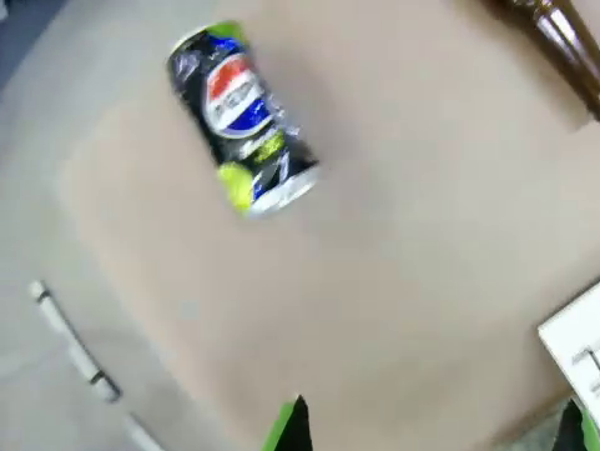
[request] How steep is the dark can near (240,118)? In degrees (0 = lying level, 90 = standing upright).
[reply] 0 degrees
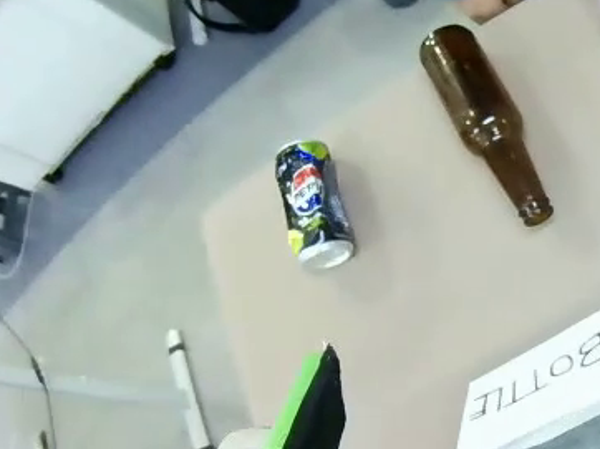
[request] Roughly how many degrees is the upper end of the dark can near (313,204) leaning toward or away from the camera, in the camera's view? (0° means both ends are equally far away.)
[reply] Away by 26 degrees
